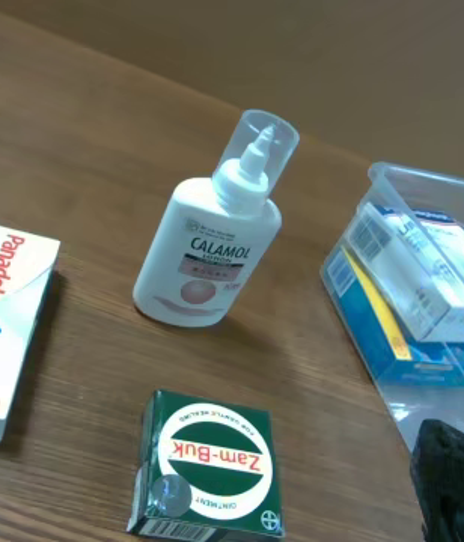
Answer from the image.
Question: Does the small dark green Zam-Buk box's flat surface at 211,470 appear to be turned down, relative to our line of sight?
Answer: Nope.

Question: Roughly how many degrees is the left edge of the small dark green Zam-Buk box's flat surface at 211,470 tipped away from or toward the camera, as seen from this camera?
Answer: Toward the camera by 20 degrees.

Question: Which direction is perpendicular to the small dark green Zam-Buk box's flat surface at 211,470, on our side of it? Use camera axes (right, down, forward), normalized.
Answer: [0.34, -0.67, -0.66]

